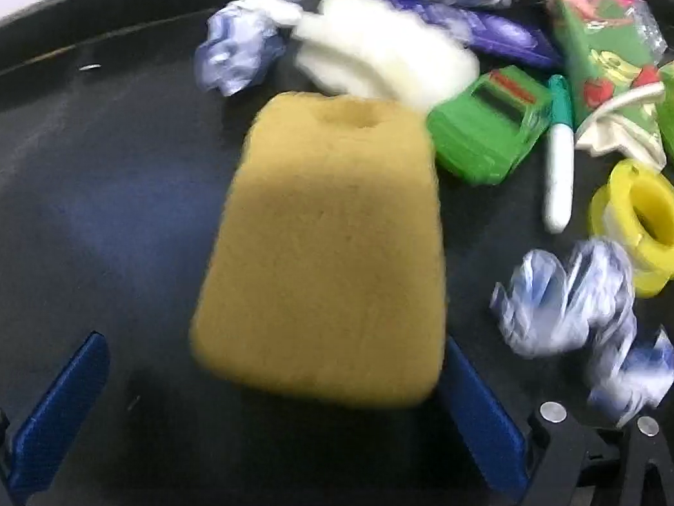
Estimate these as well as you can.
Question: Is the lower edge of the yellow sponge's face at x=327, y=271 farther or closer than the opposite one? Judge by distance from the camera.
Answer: closer

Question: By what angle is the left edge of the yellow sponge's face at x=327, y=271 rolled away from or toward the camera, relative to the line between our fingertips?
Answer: away from the camera by 7°

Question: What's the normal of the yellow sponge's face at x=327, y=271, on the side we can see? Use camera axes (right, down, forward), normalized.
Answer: (0.05, -0.44, -0.90)

